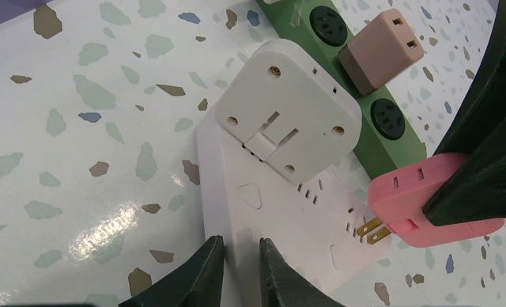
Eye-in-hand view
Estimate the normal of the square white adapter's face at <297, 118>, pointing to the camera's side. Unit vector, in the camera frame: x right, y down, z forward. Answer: [-0.32, 0.62, -0.72]
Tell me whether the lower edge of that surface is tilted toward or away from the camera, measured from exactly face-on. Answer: away
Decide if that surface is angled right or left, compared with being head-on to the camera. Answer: left
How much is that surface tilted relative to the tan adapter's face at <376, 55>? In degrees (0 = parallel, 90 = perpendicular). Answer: 25 degrees
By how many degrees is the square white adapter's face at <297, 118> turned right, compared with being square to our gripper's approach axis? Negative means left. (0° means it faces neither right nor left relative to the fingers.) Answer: -18
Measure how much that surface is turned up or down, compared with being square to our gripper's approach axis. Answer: 0 degrees
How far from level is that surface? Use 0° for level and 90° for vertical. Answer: 76 degrees
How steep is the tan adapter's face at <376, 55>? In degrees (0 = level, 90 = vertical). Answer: 86 degrees
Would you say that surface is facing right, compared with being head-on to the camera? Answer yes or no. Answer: no
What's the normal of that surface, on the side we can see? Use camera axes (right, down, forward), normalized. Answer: [-0.68, 0.40, -0.62]
